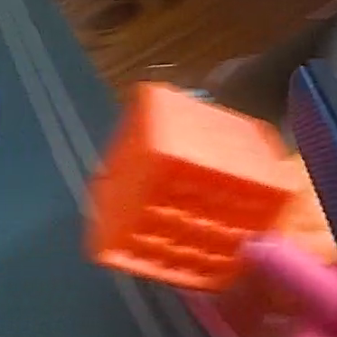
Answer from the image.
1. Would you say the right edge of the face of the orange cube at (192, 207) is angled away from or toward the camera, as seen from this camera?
away from the camera
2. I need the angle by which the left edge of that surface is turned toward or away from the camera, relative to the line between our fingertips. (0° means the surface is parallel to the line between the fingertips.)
1 deg toward the camera
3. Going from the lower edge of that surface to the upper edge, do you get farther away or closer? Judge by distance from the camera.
closer
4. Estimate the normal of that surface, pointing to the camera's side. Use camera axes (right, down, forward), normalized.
x=0.08, y=0.56, z=-0.83
